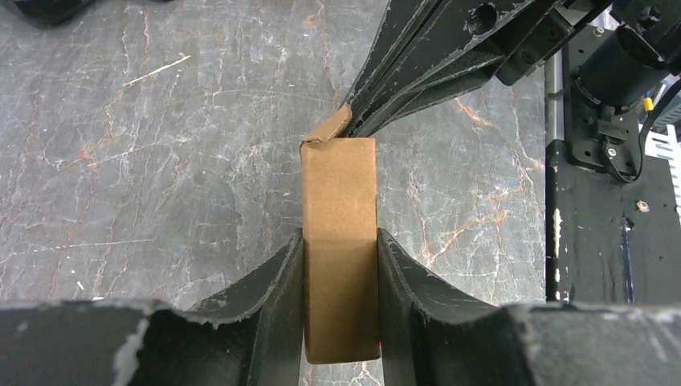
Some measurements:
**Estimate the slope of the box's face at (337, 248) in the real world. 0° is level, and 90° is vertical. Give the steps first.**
Normal (right, down, forward): [0.08, -0.10, -0.99]
Up: [0.06, -0.42, -0.90]
Result: 19°

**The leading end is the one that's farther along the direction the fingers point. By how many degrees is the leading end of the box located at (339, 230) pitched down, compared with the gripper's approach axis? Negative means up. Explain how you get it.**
Ends: upper (336, 105); lower (342, 363)
Axis, lower to upper (right, down, forward): [-0.02, -0.99, 0.10]
Fingers: [0.00, -0.77, 0.64]
Result: -34

